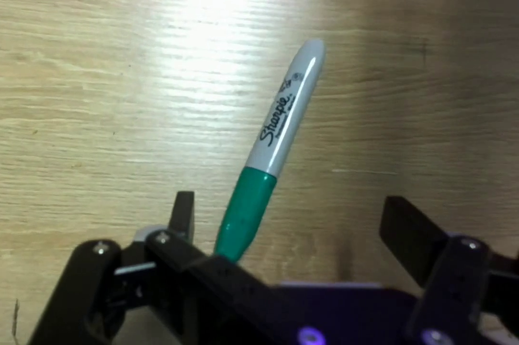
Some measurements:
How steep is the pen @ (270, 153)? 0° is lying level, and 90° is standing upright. 2 degrees
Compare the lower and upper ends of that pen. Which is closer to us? the lower end
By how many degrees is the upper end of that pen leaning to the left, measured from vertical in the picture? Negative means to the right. -22
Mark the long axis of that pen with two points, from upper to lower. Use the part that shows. (316, 39) and (227, 258)
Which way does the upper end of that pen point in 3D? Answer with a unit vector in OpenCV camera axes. [0.37, -0.91, 0.20]
